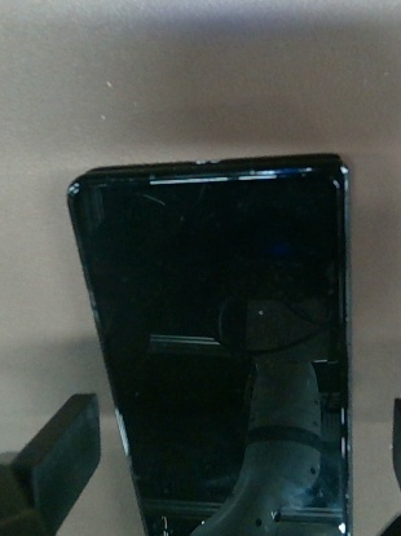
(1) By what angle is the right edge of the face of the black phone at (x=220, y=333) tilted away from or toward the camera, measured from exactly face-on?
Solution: toward the camera by 9°
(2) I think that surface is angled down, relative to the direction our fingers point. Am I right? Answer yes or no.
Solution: yes
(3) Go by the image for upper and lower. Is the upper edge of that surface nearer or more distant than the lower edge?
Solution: nearer
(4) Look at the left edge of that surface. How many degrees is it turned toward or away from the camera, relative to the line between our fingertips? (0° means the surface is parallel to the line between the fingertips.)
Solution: away from the camera by 2°
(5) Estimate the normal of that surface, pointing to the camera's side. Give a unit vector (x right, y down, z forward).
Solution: (-0.18, 0.43, -0.88)
